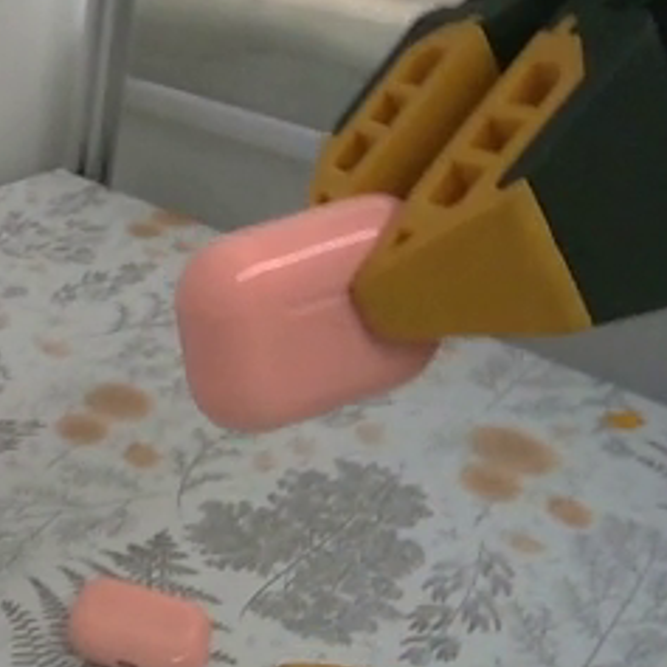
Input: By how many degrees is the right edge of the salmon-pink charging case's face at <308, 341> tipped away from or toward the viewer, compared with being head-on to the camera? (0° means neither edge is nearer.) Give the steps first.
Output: Normal (right, down, forward): [0.56, 0.25, -0.79]
Result: 34 degrees away from the viewer.
